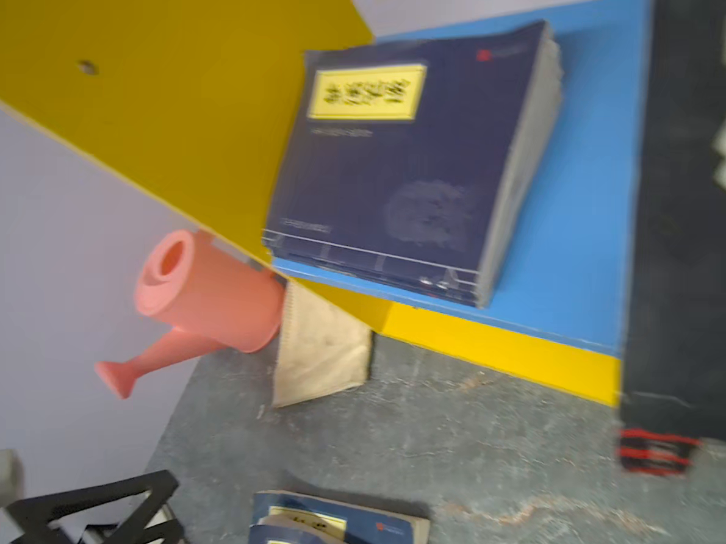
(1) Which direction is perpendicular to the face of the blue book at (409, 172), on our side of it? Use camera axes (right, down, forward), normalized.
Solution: [-0.70, -0.29, -0.66]
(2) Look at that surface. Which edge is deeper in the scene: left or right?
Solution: Left
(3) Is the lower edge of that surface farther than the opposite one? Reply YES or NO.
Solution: NO
